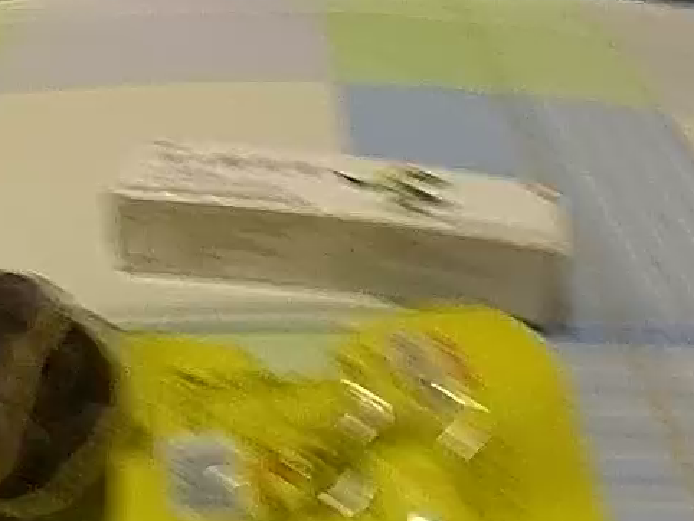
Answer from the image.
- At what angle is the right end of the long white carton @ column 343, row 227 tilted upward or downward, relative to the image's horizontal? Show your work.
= Ends: right column 574, row 258; left column 109, row 213
Result: 6° downward
